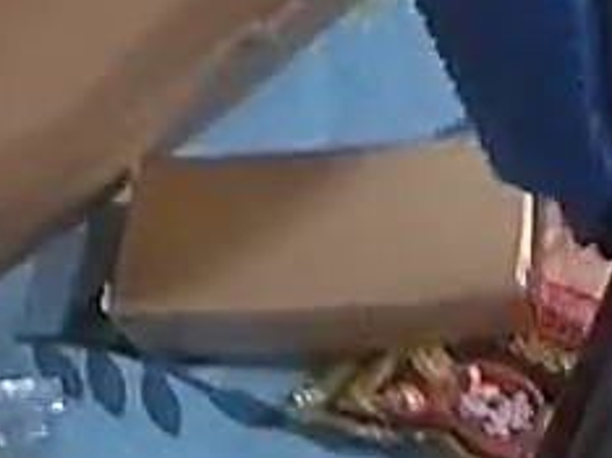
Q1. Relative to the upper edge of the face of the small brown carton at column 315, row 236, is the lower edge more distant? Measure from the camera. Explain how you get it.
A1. Normal (right, down, forward): (-0.21, -0.34, -0.92)
Result: no

